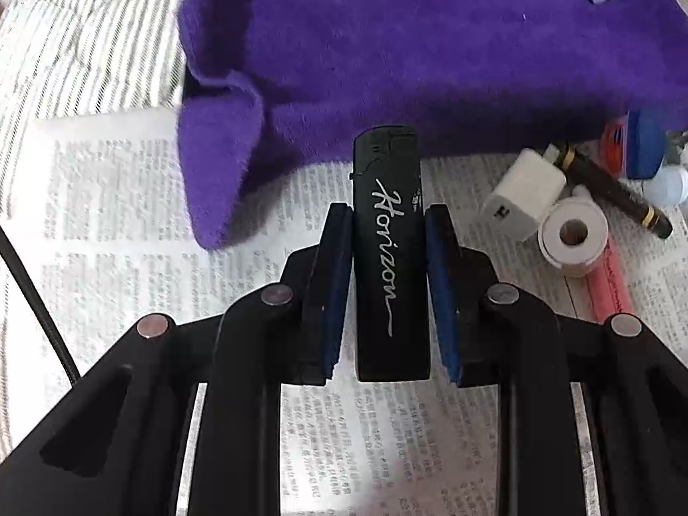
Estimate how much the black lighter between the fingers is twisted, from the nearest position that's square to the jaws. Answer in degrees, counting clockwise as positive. -4
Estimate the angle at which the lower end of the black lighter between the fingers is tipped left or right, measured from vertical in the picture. 3 degrees right
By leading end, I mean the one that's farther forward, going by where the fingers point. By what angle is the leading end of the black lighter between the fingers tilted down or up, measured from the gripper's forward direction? 48 degrees up
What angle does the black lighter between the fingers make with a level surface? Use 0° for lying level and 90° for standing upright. 7 degrees
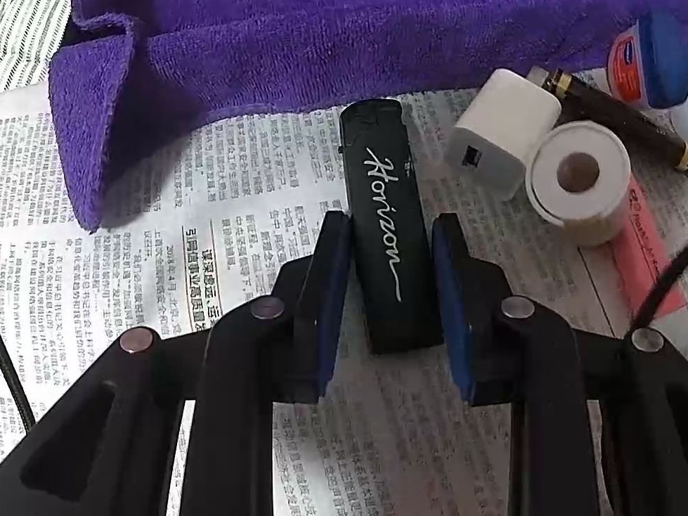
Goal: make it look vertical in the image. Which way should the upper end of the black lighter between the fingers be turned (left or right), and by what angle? turn it 10 degrees right
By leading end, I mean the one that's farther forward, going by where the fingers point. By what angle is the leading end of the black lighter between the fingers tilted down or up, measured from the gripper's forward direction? 41 degrees up
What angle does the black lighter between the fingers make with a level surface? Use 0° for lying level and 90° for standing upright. 0 degrees
